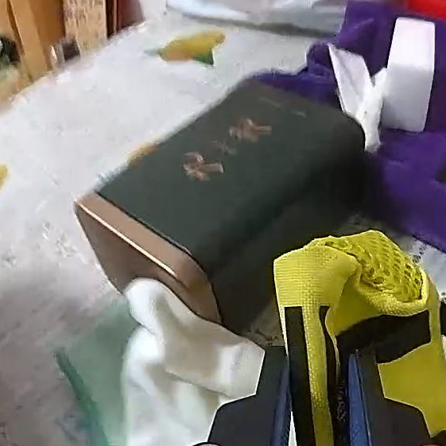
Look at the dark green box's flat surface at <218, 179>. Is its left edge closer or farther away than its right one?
farther away

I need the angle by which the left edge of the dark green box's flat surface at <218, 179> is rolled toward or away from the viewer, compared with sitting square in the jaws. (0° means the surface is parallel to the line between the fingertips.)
1° away from the viewer

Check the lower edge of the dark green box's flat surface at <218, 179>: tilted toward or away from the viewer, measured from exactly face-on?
toward the viewer

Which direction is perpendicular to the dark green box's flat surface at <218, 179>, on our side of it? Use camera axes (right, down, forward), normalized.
(-0.16, -0.68, -0.71)

